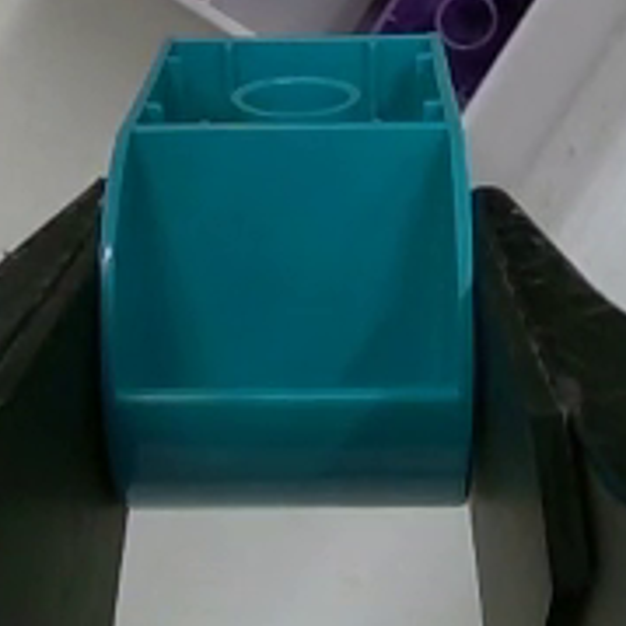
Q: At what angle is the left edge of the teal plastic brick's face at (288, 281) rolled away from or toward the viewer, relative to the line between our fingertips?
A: 0 degrees.
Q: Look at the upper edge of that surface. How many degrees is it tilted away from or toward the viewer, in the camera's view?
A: 3 degrees away.
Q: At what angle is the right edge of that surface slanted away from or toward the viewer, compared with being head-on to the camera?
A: 3 degrees toward.
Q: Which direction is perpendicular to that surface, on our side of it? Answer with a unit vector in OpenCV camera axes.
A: (-0.04, -0.04, -1.00)
